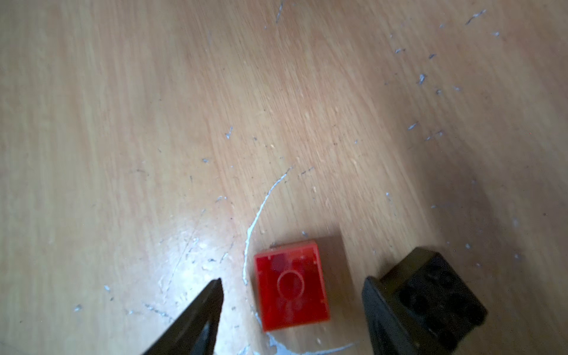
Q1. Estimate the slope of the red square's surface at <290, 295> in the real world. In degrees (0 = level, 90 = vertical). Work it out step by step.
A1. Normal (right, down, forward): x=-0.04, y=-0.22, z=-0.98
Up: x=-0.08, y=-0.20, z=-0.98
Result: 3 degrees

